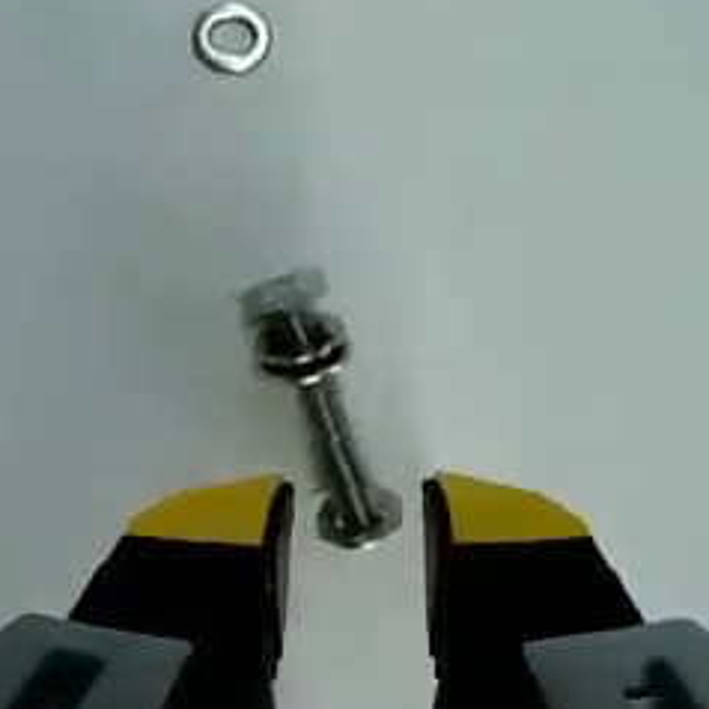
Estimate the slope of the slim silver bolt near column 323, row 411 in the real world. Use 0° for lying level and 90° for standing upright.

2 degrees.

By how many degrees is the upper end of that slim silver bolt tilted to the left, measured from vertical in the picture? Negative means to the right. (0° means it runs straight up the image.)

19

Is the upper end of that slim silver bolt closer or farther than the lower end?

Closer.

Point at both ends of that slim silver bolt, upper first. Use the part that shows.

column 279, row 277 and column 370, row 544

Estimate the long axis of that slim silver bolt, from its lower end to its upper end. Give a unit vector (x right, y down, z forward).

x=-0.31, y=-0.94, z=-0.11

